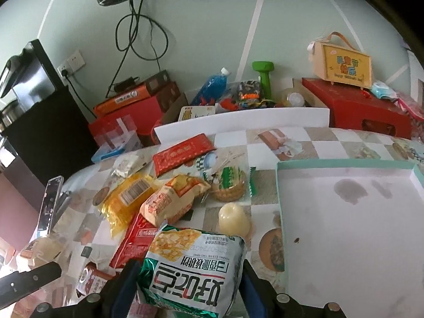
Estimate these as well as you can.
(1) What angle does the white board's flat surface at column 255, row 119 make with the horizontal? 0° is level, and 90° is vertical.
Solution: 73°.
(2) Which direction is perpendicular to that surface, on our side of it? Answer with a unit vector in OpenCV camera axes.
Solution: x=-0.17, y=0.34, z=-0.92
